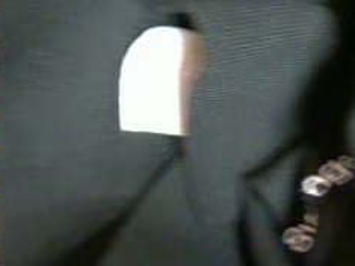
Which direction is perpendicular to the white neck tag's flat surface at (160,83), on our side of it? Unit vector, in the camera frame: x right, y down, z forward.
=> [0.18, 0.18, -0.97]
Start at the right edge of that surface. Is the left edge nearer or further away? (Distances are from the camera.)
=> Nearer.
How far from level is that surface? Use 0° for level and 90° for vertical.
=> 0 deg.
